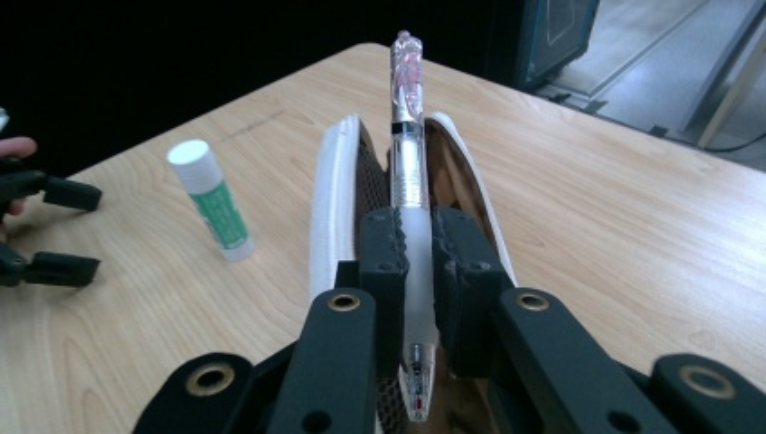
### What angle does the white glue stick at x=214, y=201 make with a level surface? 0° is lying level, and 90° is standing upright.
89 degrees.

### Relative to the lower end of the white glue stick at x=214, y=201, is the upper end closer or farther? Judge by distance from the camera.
Closer.

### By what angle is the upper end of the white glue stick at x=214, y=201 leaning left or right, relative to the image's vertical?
27 degrees left.

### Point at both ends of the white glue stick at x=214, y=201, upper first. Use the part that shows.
x=184, y=141 and x=243, y=258

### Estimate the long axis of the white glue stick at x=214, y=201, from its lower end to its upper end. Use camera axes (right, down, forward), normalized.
x=-0.08, y=-0.71, z=-0.70

